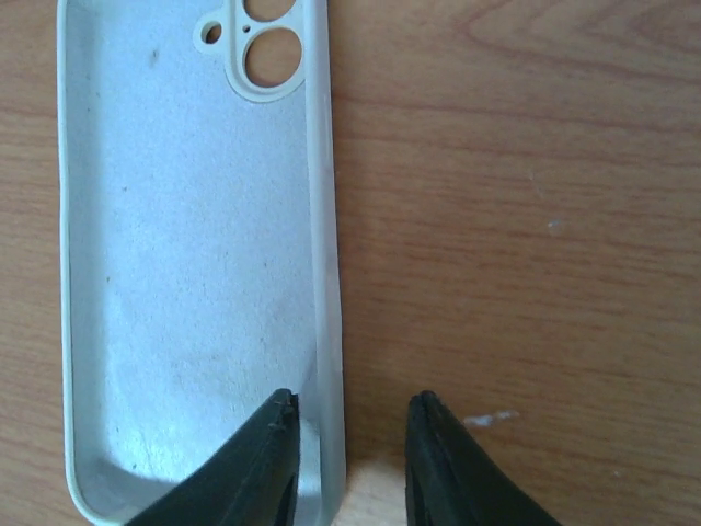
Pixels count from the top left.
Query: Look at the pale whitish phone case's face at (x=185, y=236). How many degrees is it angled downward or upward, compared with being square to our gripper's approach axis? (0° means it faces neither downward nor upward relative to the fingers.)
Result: 29° upward.
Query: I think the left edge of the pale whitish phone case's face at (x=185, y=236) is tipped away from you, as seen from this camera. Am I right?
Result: Yes.
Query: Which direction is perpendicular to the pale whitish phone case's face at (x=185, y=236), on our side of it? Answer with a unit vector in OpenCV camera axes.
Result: (-0.26, -0.01, -0.97)
